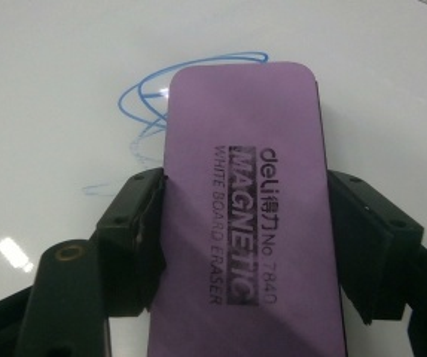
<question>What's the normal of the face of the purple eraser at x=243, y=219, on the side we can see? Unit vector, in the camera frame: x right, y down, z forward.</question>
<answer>(-0.09, -0.27, -0.96)</answer>
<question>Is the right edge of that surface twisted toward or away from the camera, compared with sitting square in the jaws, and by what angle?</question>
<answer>Toward the camera by 6 degrees</answer>
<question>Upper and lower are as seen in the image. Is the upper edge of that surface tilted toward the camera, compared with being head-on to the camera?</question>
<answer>No</answer>
